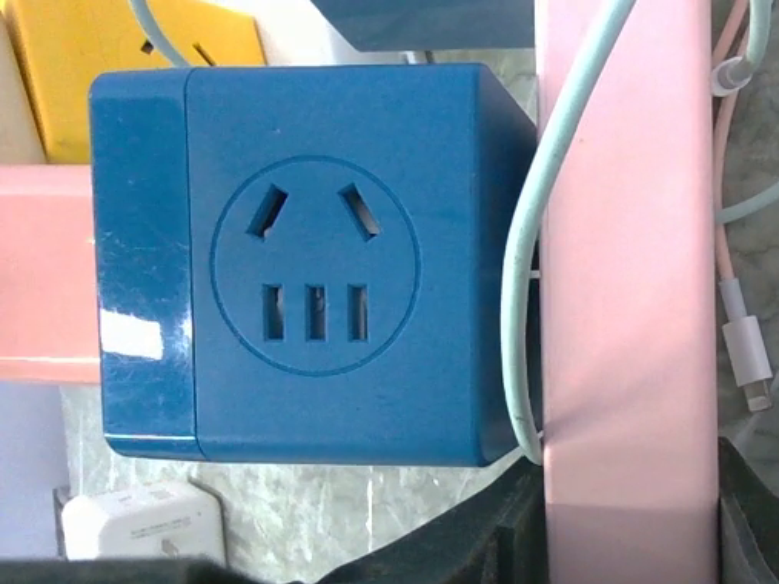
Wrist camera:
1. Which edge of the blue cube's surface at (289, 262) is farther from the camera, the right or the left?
Left
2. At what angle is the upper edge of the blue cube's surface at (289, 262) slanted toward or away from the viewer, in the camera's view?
Away by 6°
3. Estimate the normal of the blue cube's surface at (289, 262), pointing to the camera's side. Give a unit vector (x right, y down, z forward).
(-0.44, -0.06, -0.90)
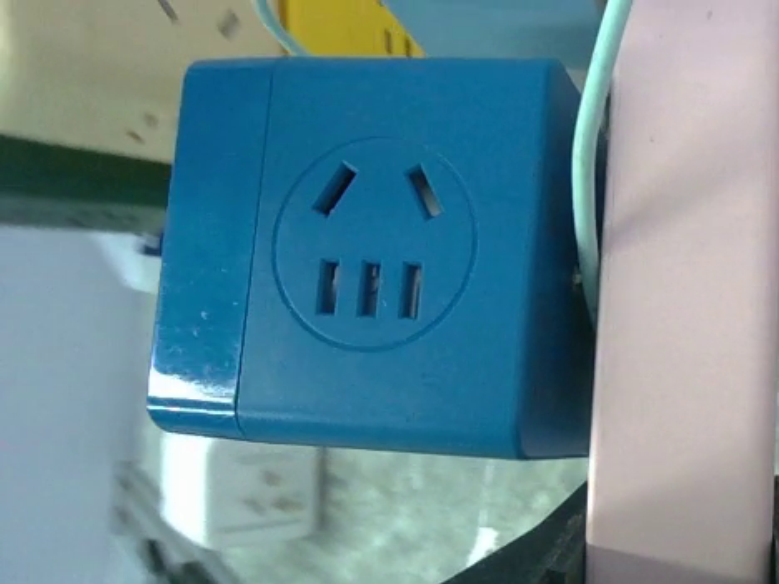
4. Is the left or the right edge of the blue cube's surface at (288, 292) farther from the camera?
Left
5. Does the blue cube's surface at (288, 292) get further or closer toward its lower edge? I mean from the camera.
Closer
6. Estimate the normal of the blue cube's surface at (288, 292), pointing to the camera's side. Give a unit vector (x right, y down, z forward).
(-0.47, -0.21, -0.86)
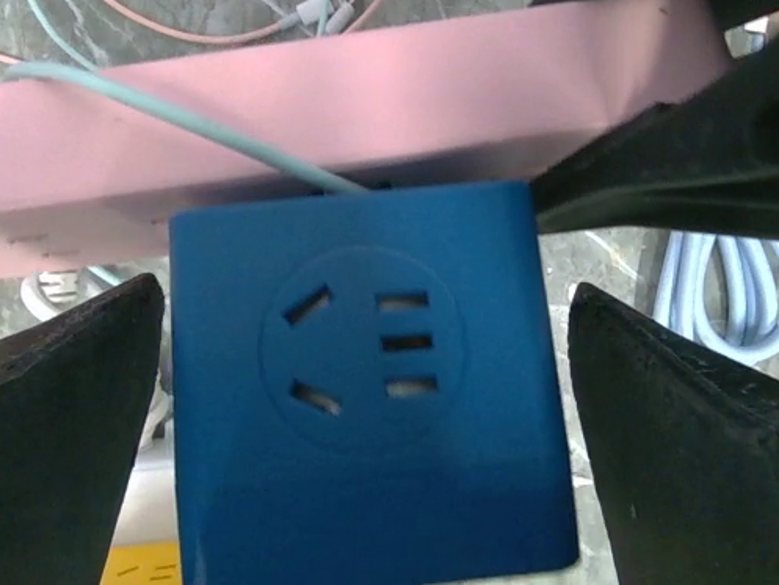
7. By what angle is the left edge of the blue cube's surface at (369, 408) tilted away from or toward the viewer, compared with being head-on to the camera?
Away by 1°
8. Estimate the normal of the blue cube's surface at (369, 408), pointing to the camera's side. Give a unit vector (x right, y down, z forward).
(0.00, -0.12, -0.99)
